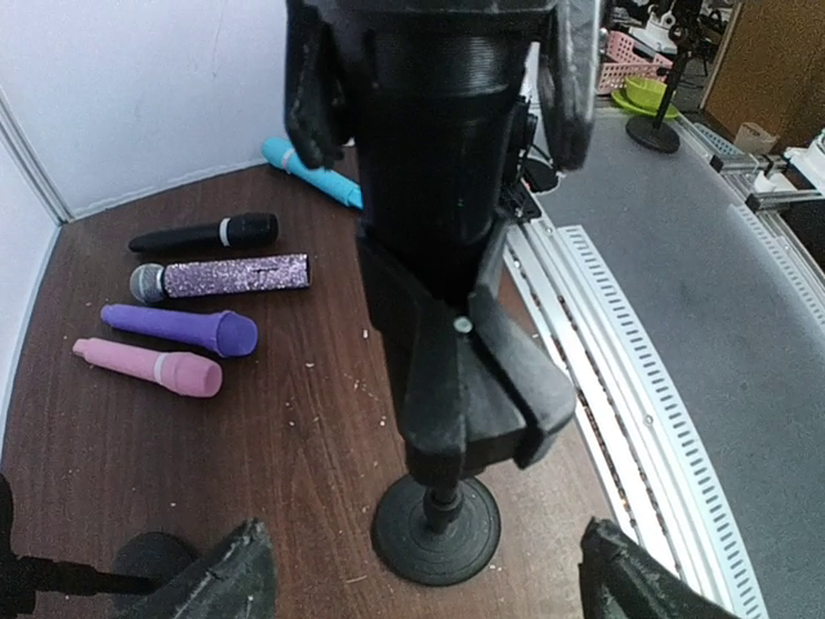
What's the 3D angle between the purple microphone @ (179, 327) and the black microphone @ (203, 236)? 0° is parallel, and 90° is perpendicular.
11 deg
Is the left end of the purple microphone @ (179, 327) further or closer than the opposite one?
further
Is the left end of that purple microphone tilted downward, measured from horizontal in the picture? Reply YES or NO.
NO
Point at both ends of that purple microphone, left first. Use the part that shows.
(100, 312) and (257, 340)
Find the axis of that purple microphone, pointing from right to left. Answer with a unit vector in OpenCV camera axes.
(-0.97, -0.11, 0.20)
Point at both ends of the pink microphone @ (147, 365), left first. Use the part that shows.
(73, 345) and (221, 382)
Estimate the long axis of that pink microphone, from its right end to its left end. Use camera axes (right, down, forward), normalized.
(-0.98, -0.11, 0.19)
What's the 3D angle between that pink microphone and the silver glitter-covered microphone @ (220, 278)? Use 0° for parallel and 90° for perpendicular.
18 deg
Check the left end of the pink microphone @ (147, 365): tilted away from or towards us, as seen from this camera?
away
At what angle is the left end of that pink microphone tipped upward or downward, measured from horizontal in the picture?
14 deg up
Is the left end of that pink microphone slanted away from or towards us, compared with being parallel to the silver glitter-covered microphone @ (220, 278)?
away
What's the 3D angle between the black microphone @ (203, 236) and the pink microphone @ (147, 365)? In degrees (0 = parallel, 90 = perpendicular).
10 deg
